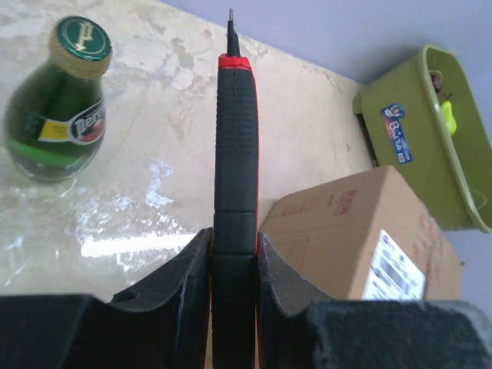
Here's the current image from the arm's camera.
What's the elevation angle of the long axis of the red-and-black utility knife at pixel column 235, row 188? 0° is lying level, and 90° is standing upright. 11 deg
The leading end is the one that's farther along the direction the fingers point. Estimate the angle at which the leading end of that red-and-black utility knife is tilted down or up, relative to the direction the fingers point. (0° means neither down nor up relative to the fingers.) up by 38 deg
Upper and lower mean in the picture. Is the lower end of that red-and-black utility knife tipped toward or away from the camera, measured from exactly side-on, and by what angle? toward the camera by 5 deg
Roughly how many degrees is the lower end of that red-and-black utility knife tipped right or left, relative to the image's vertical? left by 1 deg
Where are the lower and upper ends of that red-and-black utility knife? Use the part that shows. column 231, row 368 and column 239, row 10
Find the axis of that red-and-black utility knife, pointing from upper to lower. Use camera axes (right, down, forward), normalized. [-0.02, 1.00, -0.08]
